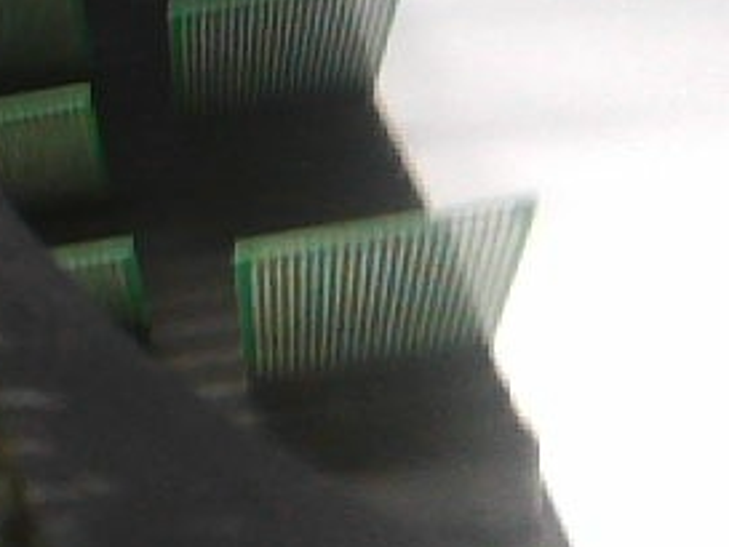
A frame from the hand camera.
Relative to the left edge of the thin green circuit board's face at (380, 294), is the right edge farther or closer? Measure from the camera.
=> Farther.
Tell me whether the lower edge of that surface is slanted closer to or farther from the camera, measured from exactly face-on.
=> Farther from the camera.
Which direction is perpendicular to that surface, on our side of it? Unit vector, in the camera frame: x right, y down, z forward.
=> (0.29, 0.87, -0.40)
